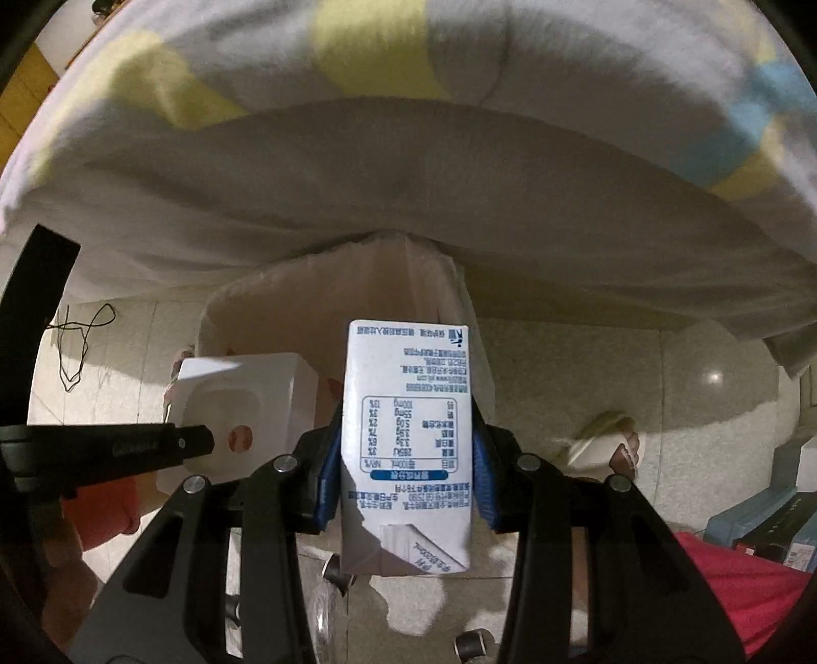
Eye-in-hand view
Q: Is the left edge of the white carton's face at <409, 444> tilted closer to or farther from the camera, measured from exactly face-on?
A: closer to the camera
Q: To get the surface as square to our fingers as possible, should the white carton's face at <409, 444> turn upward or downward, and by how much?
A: turn it 40° downward
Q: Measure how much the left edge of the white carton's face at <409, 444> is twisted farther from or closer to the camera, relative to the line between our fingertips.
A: 8° closer to the camera
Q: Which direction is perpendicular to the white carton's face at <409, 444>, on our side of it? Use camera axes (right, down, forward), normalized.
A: (0.14, -0.40, -0.91)
